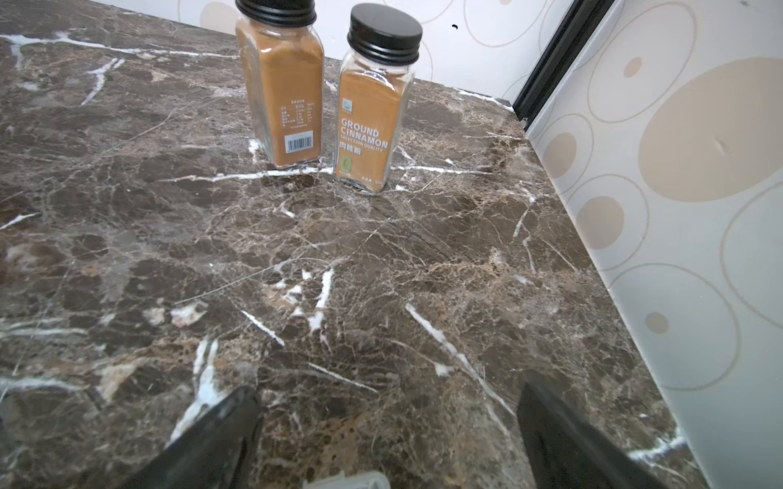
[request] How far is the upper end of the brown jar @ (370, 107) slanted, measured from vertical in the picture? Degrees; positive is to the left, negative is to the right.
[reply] -11
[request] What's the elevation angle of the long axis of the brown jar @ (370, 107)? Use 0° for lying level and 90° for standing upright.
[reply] 86 degrees.
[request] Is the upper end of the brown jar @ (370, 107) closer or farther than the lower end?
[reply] Closer.
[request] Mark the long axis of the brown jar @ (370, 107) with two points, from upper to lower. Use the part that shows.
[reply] (390, 7) and (355, 188)
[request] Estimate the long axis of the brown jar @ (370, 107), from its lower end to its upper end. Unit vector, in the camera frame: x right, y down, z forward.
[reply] (0.25, -0.61, -0.75)
